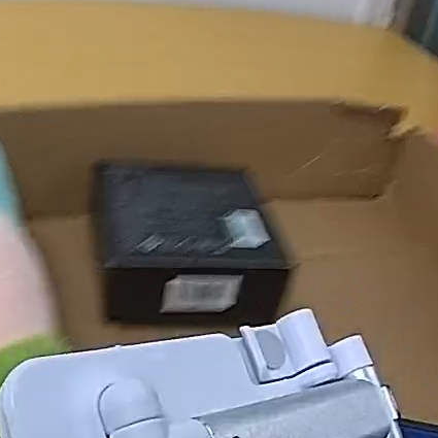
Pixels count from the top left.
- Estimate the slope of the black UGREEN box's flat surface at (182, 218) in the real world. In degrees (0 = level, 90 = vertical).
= 0 degrees
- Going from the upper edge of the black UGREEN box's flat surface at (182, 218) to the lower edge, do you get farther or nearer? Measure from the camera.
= nearer
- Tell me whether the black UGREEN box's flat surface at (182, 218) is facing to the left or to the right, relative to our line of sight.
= right
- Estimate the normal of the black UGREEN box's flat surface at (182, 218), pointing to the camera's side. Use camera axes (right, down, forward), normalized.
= (0.22, -0.80, -0.55)
